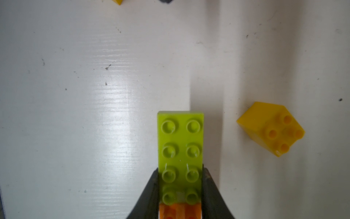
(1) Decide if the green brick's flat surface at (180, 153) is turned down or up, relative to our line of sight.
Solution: Down
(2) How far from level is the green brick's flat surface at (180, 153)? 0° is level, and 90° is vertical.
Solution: 4°
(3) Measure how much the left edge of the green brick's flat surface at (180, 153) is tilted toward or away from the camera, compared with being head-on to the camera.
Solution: Toward by 3°
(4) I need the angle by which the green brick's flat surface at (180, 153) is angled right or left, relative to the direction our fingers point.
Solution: Right by 2°
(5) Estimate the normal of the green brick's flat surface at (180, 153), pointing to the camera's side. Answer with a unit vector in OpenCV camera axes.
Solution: (0.01, 0.11, -0.99)
